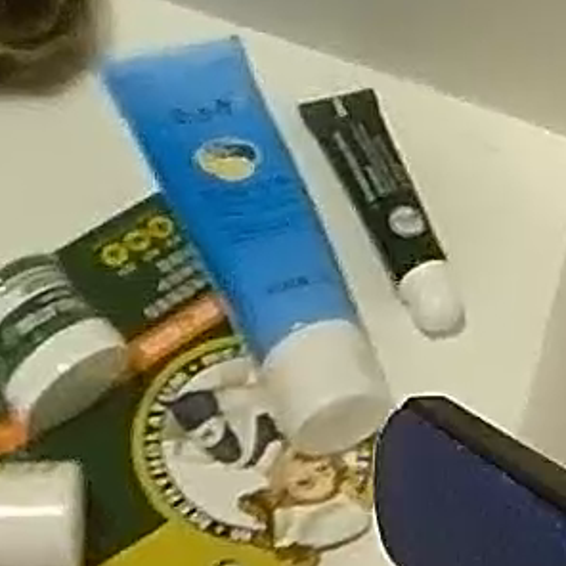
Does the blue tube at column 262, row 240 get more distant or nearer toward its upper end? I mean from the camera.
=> more distant
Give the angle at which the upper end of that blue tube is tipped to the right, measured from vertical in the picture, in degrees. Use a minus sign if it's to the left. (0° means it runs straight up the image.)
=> -25
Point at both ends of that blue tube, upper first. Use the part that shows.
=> column 163, row 35 and column 356, row 445
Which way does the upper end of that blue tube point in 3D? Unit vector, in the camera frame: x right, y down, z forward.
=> [-0.33, -0.70, 0.63]
